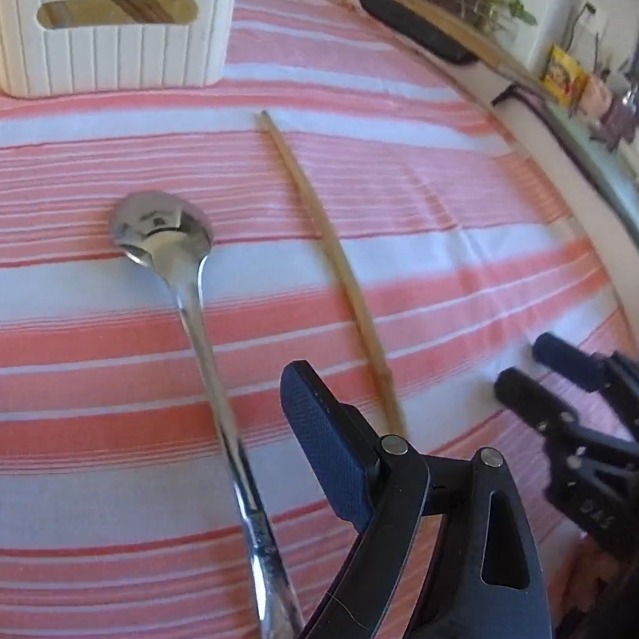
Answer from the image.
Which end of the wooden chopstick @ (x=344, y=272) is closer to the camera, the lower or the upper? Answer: the lower end
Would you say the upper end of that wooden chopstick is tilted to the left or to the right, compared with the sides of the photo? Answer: to the left
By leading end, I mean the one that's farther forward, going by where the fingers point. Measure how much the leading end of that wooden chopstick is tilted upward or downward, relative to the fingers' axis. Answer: upward by 38°
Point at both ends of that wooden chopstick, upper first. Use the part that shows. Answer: (x=260, y=111) and (x=401, y=442)
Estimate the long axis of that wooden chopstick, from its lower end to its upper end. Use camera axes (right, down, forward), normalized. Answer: (-0.32, -0.87, 0.37)
